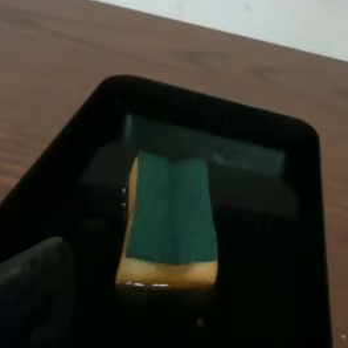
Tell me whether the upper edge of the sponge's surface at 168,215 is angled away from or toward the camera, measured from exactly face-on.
away from the camera

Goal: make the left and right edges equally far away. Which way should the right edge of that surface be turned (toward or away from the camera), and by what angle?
turn it toward the camera by 8 deg

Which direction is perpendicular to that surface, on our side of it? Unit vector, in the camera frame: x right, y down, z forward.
(0.12, -0.70, -0.71)

